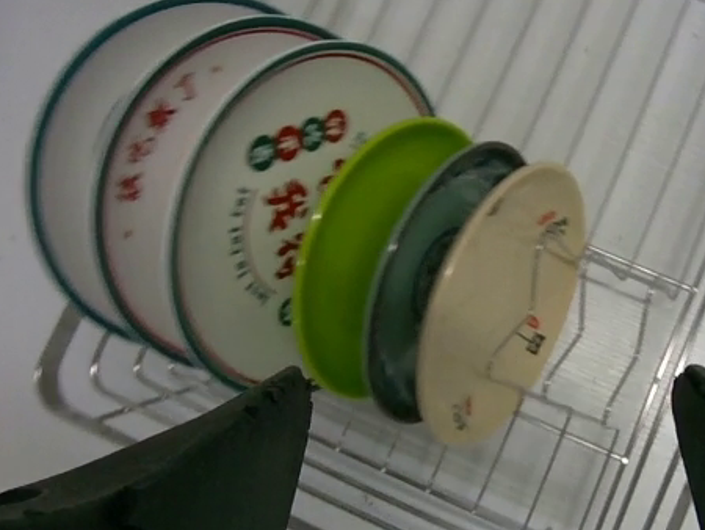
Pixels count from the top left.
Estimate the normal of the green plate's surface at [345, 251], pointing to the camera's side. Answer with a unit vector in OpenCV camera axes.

[0.69, 0.24, -0.69]

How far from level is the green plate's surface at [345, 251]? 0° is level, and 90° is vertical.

64 degrees.

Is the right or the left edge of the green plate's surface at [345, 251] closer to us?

The left edge.

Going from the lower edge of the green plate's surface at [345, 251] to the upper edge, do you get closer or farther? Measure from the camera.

Closer.

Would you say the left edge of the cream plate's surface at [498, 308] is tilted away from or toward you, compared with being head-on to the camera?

Toward me.

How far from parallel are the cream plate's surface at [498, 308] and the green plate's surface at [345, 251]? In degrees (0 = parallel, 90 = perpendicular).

2 degrees.

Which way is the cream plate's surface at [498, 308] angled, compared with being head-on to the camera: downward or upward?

Downward.

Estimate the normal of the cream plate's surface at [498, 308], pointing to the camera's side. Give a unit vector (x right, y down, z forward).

[0.69, 0.27, -0.67]

